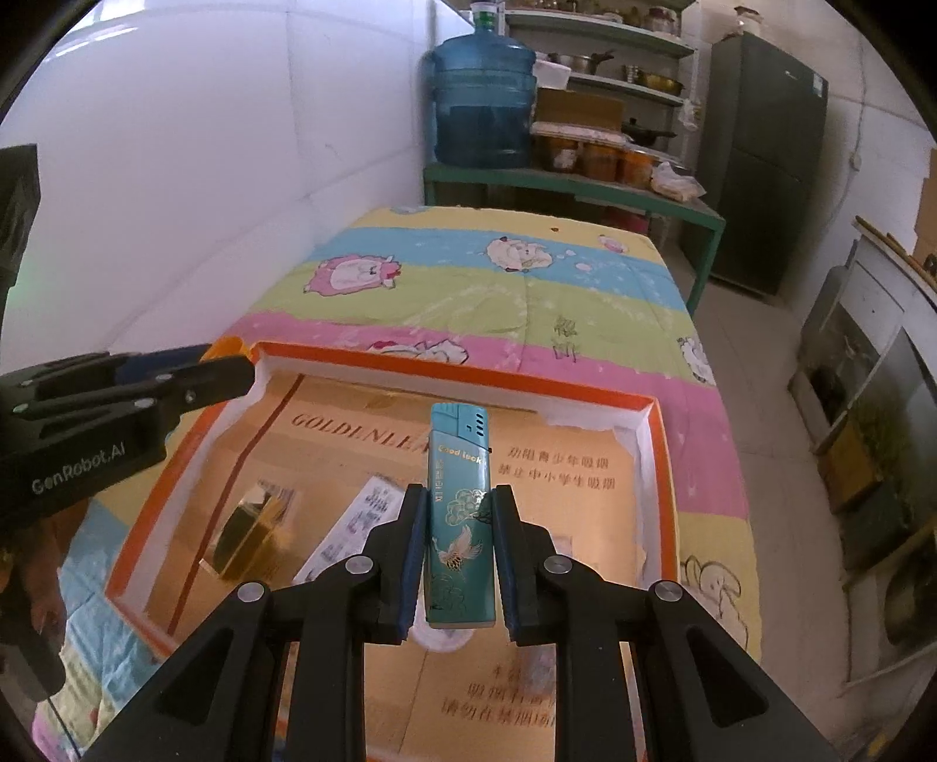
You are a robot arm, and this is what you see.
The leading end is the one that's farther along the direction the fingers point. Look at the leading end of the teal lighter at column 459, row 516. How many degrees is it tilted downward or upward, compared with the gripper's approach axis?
up by 42 degrees

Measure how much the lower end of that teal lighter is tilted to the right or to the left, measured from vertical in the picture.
0 degrees

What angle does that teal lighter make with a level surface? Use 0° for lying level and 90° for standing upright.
9 degrees

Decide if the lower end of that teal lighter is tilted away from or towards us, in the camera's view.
towards

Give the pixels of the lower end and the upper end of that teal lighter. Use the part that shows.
column 460, row 627 and column 458, row 402

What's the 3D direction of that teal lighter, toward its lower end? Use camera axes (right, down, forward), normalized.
[0.02, 0.80, -0.60]

